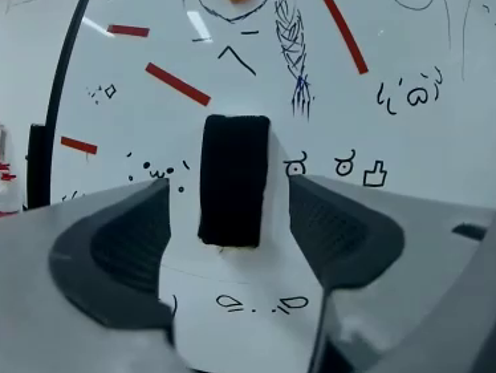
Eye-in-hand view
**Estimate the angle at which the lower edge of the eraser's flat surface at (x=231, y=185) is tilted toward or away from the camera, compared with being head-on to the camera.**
16 degrees away

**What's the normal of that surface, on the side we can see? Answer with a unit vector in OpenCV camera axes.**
[0.03, 0.28, -0.96]

